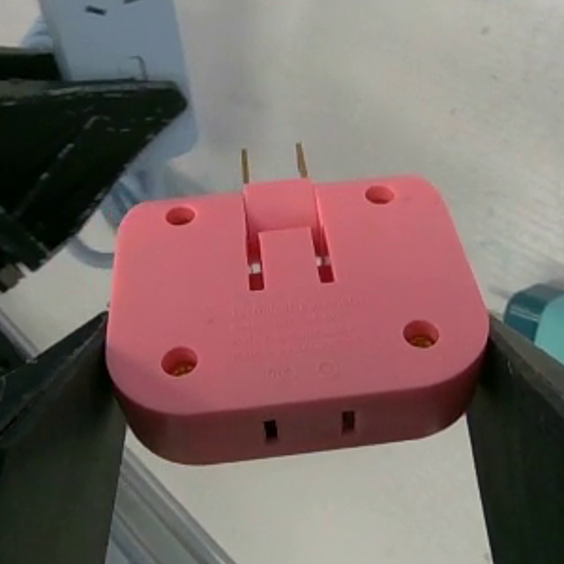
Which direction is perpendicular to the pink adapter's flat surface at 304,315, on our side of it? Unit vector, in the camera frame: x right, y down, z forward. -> [-0.03, -0.66, -0.75]
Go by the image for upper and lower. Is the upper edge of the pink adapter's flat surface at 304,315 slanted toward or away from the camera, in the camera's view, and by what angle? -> 39 deg away
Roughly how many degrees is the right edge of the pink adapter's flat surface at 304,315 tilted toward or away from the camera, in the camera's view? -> 0 deg
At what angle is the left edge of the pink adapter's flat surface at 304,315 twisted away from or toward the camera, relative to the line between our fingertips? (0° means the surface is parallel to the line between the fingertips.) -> 0 deg
